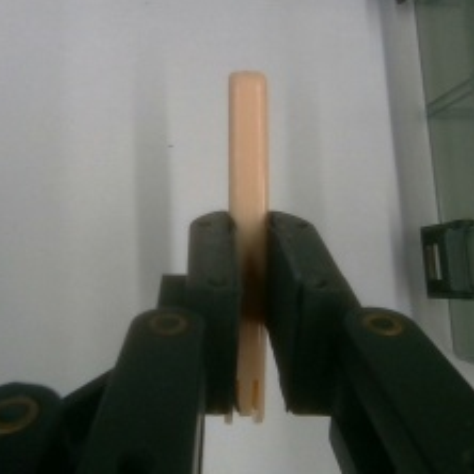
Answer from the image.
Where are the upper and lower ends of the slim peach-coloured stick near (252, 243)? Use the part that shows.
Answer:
(247, 73) and (256, 421)
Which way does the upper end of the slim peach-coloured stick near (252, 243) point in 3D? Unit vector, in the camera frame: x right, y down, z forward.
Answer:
x=-0.03, y=-0.99, z=-0.14
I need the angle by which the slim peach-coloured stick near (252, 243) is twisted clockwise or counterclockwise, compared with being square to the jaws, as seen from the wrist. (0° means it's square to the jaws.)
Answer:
3 deg counterclockwise.
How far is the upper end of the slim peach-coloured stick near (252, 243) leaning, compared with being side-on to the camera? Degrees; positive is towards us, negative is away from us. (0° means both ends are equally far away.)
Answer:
10
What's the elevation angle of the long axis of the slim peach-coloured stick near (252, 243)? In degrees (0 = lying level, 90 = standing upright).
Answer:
11 deg.
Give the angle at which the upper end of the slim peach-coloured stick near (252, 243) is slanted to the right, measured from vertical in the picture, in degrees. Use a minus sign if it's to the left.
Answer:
-2
